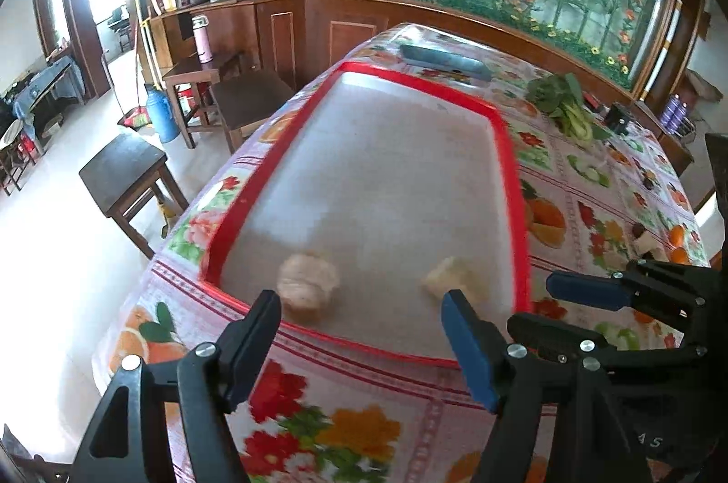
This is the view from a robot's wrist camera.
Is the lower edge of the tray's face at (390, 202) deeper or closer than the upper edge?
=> closer
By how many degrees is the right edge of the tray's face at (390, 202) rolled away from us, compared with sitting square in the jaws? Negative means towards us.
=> 5
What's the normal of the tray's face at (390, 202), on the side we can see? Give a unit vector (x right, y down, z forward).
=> x=0.12, y=-0.50, z=-0.85
